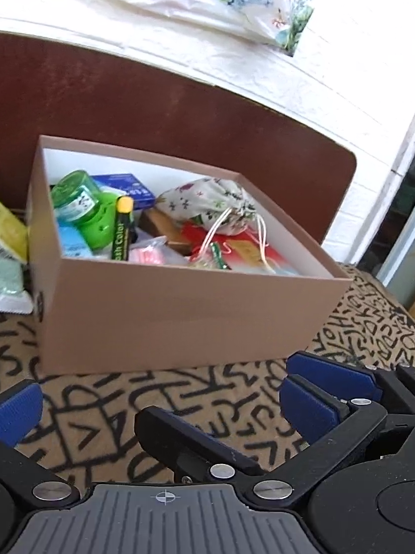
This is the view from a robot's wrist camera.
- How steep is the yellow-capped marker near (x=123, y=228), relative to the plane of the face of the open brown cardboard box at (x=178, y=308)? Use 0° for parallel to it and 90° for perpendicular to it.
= 44 deg
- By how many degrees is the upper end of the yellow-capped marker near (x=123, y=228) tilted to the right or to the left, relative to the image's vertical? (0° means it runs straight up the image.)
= 5 deg to the right
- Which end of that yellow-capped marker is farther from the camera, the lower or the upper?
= the upper end
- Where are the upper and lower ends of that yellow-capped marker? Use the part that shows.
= (x=126, y=195) and (x=120, y=261)
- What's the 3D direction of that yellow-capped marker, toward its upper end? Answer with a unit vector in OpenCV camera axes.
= [0.05, -0.99, 0.13]
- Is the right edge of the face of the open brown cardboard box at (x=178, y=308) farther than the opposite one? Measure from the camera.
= yes
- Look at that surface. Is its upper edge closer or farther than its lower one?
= closer
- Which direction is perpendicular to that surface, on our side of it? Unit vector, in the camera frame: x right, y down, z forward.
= [0.40, 0.63, -0.66]
